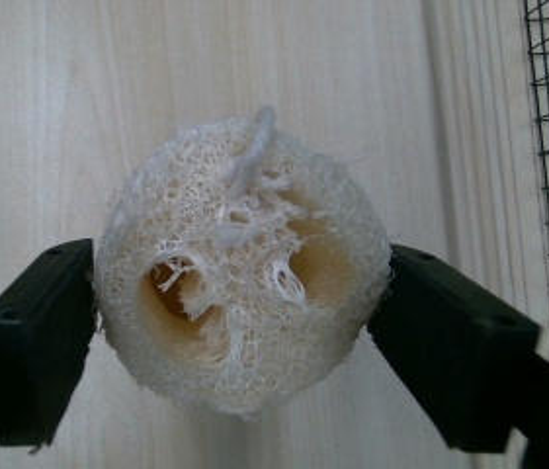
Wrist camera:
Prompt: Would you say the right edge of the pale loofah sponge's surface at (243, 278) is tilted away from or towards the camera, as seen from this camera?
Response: away

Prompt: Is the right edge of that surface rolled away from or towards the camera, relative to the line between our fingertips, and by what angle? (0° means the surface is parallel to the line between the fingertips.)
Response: away by 2 degrees

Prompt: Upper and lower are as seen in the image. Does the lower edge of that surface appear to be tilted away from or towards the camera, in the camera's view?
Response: away

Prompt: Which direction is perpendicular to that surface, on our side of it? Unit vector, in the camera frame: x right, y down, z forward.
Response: x=0.24, y=0.12, z=-0.96

